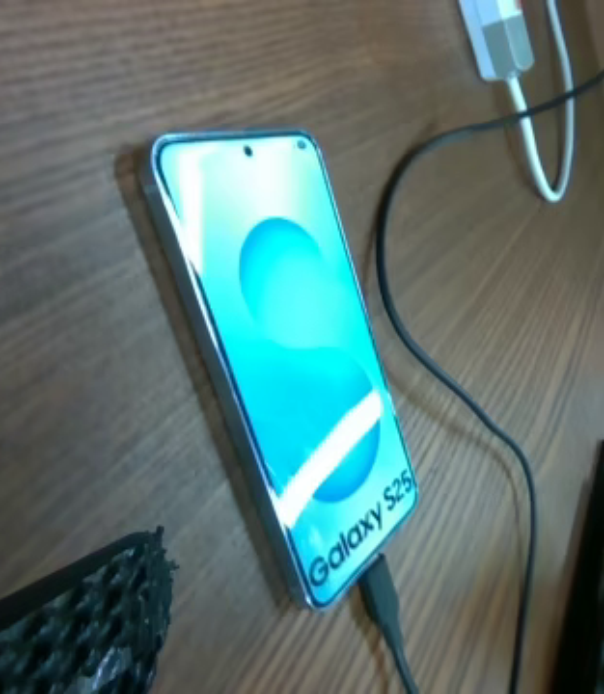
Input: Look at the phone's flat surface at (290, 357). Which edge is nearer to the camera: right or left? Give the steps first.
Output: Normal (right, down, forward): (0.73, -0.11, -0.67)
Result: Left.
